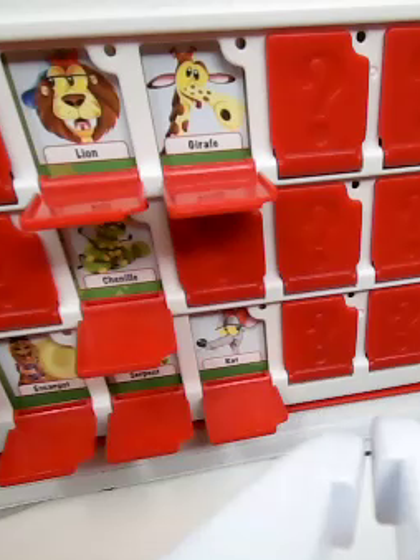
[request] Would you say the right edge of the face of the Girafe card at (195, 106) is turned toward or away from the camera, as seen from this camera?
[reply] Away
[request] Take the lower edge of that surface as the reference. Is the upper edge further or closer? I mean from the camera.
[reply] Closer
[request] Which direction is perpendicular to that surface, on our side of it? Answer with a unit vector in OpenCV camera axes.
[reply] x=0.16, y=0.53, z=-0.83
